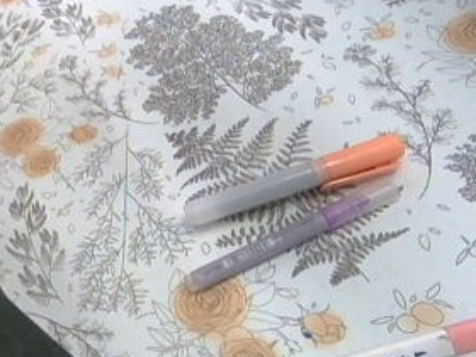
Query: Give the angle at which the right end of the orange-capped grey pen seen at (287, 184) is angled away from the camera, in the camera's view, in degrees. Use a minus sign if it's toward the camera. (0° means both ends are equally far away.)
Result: 6
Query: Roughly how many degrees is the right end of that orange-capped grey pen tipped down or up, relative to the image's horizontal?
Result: up by 17 degrees
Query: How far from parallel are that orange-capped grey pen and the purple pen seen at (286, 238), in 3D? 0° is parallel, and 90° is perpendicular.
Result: 14 degrees
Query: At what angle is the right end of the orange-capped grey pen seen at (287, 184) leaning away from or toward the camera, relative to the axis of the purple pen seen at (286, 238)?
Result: toward by 9 degrees
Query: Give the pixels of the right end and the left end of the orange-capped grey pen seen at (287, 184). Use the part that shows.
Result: (405, 148) and (184, 216)
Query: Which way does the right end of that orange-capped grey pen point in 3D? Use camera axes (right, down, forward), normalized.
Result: [0.94, -0.33, 0.05]
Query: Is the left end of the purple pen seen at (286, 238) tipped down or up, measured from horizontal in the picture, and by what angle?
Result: down by 26 degrees
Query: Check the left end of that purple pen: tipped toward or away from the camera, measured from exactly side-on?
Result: toward
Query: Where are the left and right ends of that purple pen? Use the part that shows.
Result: (187, 286) and (398, 184)
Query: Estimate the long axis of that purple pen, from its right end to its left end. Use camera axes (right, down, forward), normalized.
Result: [-0.86, 0.47, -0.21]
